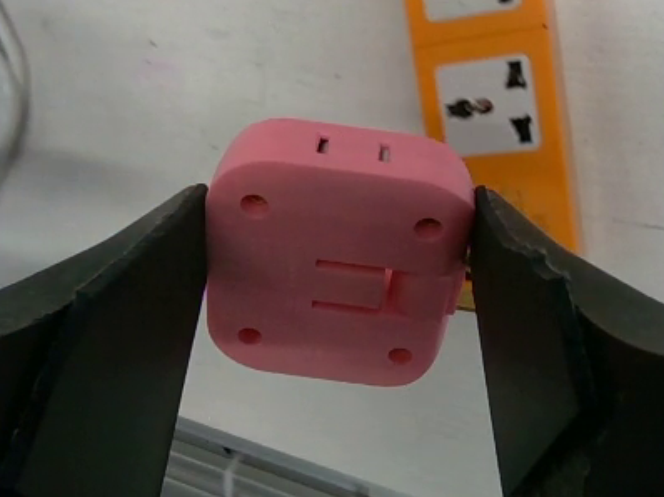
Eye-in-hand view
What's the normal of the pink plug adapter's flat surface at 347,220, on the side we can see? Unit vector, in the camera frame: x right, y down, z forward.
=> x=-0.09, y=0.67, z=-0.74
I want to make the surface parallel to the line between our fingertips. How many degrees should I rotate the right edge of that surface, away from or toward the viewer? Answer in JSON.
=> {"turn": "away", "degrees": 2}
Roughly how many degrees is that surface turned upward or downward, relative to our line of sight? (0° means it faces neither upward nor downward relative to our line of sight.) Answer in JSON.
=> {"direction": "down", "degrees": 40}
